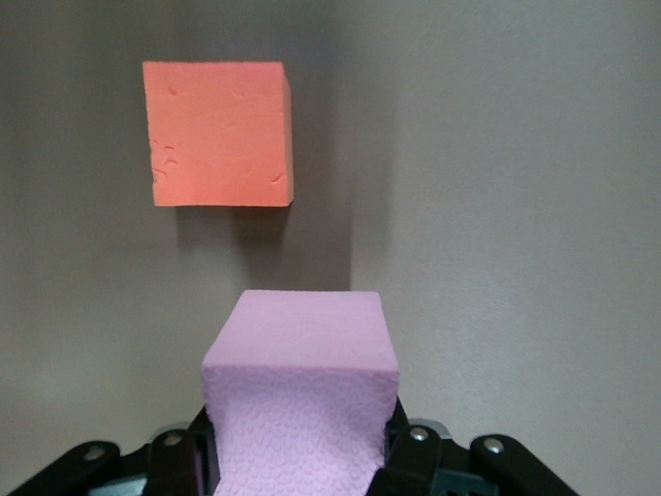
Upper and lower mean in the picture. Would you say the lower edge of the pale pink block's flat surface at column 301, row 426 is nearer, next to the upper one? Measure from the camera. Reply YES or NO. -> NO
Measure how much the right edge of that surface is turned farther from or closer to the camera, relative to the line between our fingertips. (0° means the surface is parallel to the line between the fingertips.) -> 1° closer.
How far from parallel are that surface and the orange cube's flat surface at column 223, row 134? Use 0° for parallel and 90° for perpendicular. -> 4°.
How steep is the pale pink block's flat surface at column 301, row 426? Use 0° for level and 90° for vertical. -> 7°.
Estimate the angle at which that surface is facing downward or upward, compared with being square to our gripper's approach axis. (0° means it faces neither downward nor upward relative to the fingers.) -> 7° down.
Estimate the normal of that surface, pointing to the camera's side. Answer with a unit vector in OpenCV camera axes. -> [-0.01, 0.23, -0.97]
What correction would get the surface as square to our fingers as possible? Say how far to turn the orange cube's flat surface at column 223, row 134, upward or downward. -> Turn it 3° up.
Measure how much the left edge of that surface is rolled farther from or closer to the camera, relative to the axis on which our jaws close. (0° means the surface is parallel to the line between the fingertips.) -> 4° farther.
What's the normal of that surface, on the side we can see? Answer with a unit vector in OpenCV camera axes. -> [-0.06, 0.17, -0.98]
